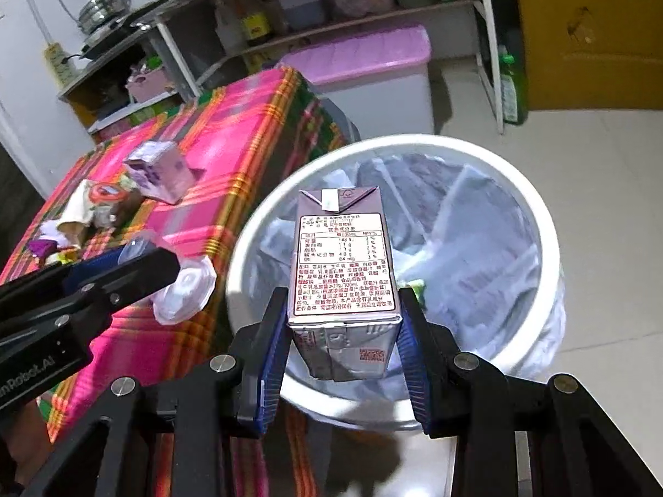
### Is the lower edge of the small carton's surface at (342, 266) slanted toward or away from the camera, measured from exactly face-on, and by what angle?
35 degrees toward the camera

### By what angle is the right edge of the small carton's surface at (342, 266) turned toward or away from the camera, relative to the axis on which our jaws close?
3 degrees toward the camera

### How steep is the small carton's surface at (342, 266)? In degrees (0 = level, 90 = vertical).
14 degrees

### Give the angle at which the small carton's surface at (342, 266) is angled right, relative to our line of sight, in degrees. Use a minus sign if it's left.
-3

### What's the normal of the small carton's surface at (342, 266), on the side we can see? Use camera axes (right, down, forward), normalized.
(-0.07, -0.61, -0.79)

